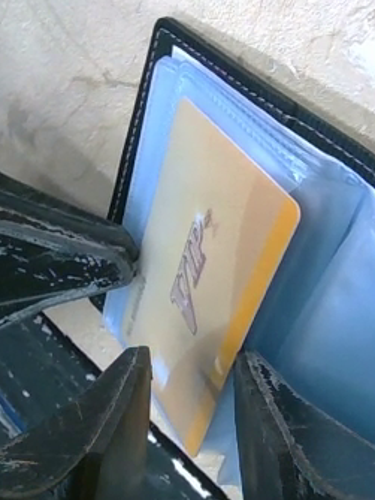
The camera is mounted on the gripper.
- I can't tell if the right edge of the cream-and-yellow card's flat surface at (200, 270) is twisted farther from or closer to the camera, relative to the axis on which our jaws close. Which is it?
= Closer
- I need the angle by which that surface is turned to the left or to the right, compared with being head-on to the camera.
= Left by 55 degrees
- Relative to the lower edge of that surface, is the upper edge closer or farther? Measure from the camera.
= Closer
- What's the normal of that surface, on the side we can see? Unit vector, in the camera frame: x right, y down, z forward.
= [-0.82, 0.08, -0.56]
